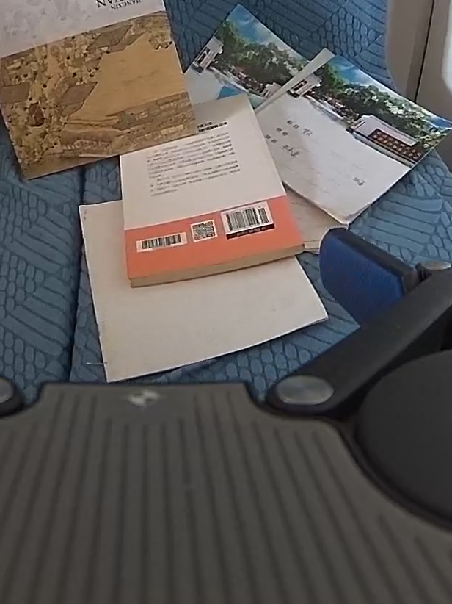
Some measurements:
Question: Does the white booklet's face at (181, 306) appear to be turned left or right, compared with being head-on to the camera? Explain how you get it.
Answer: Normal (right, down, forward): (-0.08, -0.45, -0.89)
Result: Left

